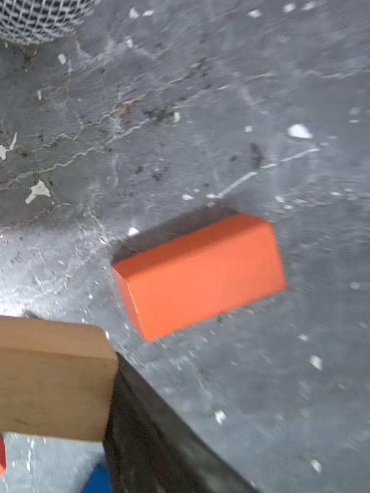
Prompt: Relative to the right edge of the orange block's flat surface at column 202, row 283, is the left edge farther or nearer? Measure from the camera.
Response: nearer

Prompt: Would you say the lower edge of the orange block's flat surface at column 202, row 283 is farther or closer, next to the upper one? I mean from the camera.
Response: farther

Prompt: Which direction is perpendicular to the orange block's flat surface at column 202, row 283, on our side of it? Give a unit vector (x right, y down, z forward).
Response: x=0.53, y=0.31, z=-0.79

